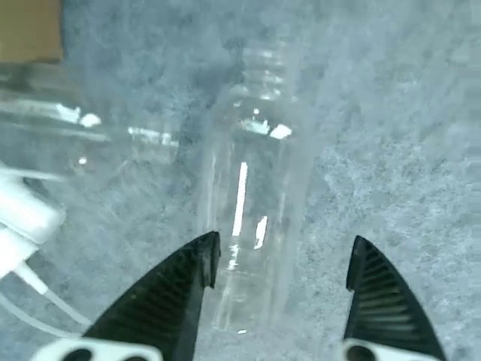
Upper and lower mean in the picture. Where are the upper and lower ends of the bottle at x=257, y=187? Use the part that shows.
x=262, y=42 and x=252, y=334
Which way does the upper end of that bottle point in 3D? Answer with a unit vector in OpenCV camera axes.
[0.02, -0.94, -0.35]
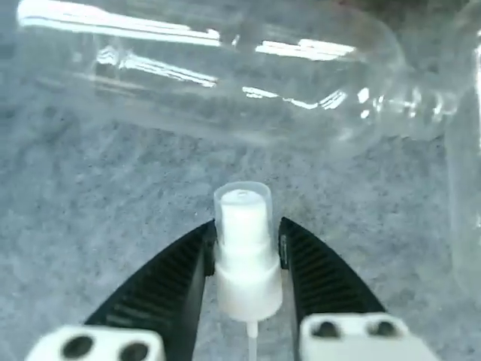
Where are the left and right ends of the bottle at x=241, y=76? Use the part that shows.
x=17, y=48 and x=456, y=103
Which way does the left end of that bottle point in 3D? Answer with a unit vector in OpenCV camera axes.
[-0.99, -0.13, 0.01]
